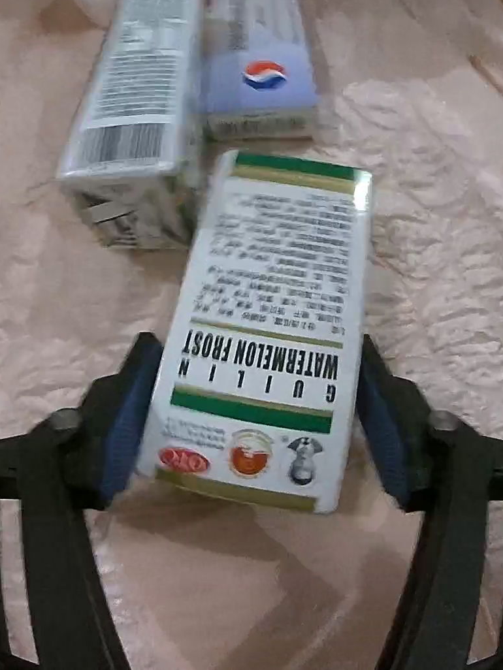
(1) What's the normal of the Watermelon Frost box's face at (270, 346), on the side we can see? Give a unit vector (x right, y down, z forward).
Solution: (-0.02, -0.30, -0.95)
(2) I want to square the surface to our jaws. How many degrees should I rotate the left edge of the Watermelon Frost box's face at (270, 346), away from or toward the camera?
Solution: Turn it toward the camera by 2°.
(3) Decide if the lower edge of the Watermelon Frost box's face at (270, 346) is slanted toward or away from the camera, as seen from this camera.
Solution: Toward.
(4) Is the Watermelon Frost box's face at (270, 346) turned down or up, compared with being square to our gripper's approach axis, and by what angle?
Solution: Up by 45°.
